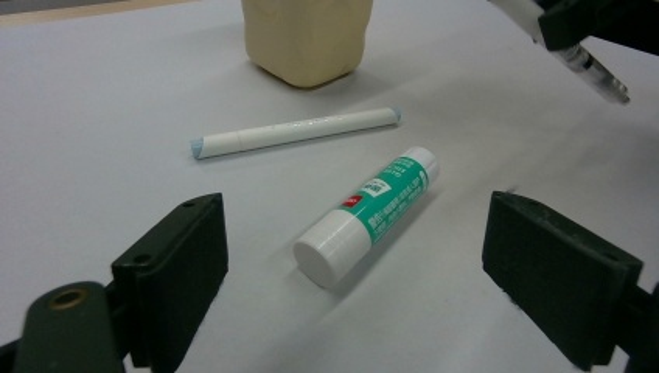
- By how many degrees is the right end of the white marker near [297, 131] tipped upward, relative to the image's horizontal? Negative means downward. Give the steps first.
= Ends: right [400, 114]; left [191, 149]
Result: 10
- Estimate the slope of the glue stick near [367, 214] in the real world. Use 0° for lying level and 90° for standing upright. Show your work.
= Ends: right [432, 154]; left [303, 273]
Axis, left to right (right, down, forward): x=0.66, y=-0.50, z=0.56
Up: x=0.10, y=-0.71, z=-0.70
Result: 2°
